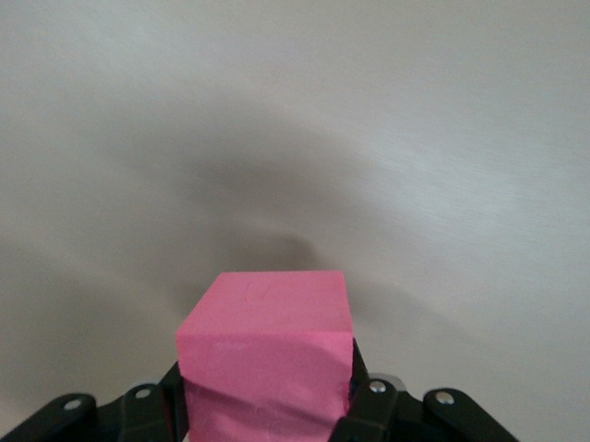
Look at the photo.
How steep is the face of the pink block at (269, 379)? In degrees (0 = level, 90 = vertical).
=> 6°.
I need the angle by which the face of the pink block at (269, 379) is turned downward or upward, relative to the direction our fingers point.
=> Downward by 4°.
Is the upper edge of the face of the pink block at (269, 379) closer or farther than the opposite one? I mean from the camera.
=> Closer.
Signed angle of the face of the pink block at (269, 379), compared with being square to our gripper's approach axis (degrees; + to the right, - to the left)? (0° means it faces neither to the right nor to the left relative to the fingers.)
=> -3
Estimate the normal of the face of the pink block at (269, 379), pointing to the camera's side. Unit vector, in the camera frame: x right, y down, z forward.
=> [-0.05, 0.19, -0.98]
